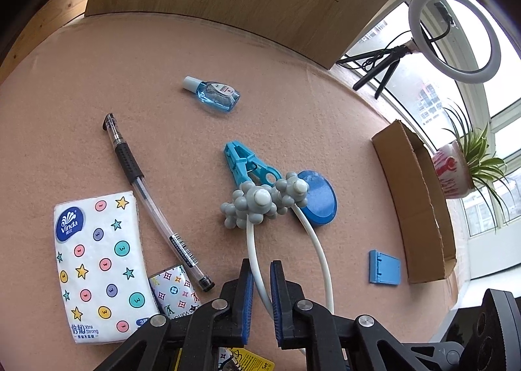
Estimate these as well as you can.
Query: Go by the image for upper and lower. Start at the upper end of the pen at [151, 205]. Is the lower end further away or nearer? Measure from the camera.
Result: nearer
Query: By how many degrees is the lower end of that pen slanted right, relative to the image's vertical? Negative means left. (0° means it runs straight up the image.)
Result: 31
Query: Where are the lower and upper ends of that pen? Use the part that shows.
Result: [210, 289] and [106, 115]
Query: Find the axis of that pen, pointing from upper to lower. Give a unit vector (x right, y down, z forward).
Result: (0.59, 0.80, -0.07)
